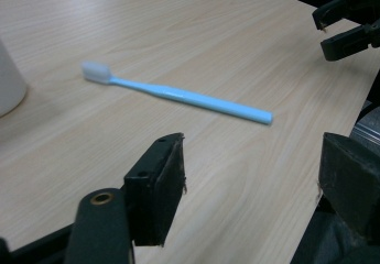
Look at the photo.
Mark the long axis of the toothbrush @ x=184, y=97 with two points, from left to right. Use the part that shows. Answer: x=80, y=72 and x=272, y=118
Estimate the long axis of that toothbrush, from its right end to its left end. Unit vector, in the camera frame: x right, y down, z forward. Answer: x=-0.94, y=-0.24, z=0.23
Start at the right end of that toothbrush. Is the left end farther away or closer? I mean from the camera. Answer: farther away
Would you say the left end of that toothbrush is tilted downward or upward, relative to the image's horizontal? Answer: up
